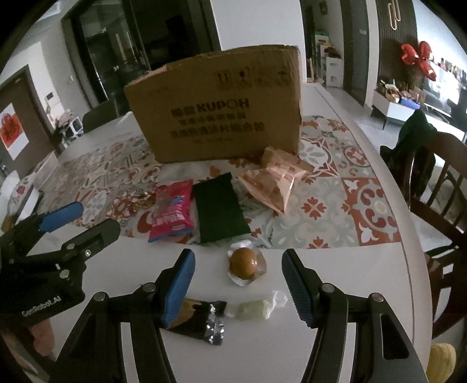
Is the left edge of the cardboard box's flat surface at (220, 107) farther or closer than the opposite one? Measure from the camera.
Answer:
Farther.
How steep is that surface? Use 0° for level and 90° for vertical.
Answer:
88°.
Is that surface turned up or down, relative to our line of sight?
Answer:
Down.
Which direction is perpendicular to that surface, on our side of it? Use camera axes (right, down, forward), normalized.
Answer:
(-0.16, 0.76, -0.62)
